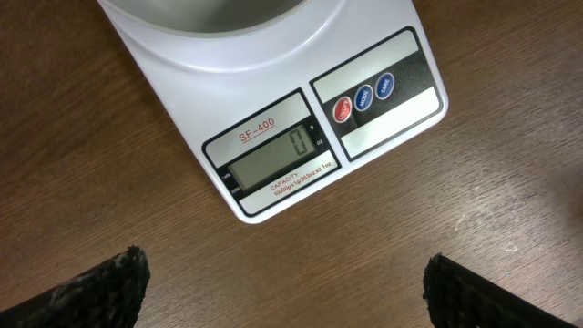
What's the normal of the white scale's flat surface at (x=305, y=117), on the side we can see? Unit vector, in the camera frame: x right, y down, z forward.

x=0.11, y=0.26, z=-0.96

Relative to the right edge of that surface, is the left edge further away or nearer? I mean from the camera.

Nearer

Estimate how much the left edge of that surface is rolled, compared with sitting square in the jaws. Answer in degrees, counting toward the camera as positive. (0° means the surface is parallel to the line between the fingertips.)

7

